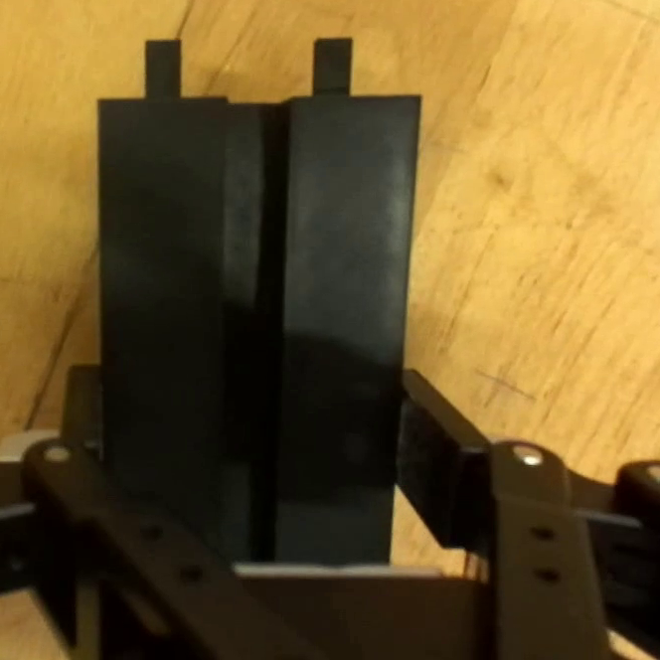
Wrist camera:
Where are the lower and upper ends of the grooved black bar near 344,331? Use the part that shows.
329,568 and 359,95

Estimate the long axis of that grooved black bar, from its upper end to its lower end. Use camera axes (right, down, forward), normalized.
[-0.06, 0.97, 0.23]

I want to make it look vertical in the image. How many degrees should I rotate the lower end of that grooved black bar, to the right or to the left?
turn it to the right by 4°

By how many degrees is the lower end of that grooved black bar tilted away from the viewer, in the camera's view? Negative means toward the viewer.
15

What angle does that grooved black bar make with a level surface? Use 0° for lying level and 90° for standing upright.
5°

